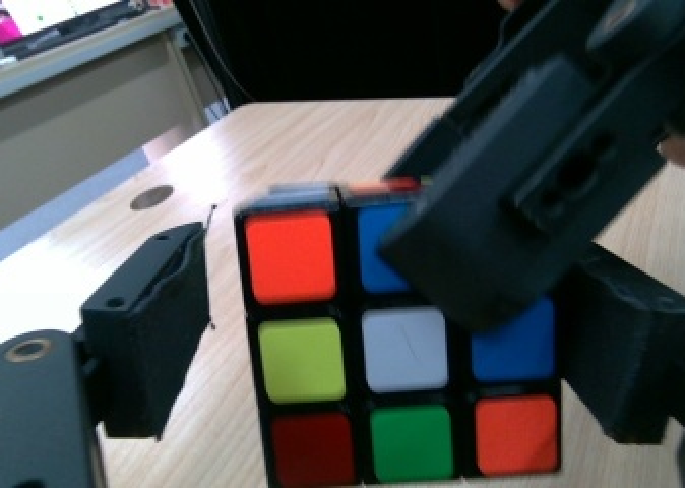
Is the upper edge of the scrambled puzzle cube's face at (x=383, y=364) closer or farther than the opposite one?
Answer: closer
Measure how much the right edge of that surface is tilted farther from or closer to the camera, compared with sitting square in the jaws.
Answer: 3 degrees closer to the camera
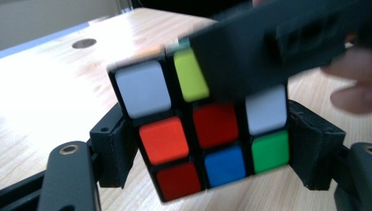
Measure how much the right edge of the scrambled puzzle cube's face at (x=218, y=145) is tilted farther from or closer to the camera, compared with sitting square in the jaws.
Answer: 4 degrees farther from the camera
